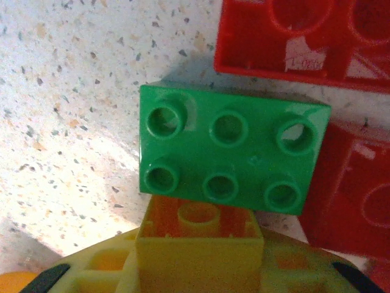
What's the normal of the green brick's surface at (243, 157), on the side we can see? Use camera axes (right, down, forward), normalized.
[-0.13, 0.30, -0.94]
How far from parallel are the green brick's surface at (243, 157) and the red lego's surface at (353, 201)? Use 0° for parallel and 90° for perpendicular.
2 degrees
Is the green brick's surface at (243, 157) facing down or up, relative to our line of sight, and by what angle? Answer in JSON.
{"direction": "down", "degrees": 20}
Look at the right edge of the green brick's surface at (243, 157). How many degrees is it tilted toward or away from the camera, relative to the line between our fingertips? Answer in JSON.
{"direction": "toward", "degrees": 7}
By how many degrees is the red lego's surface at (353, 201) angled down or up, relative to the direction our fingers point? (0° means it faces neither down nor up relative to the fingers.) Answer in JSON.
{"direction": "up", "degrees": 7}
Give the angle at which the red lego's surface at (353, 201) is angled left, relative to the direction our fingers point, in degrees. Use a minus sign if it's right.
5
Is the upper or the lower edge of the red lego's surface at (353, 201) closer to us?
upper
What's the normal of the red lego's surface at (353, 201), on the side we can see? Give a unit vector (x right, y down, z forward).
[-0.10, 0.31, -0.94]
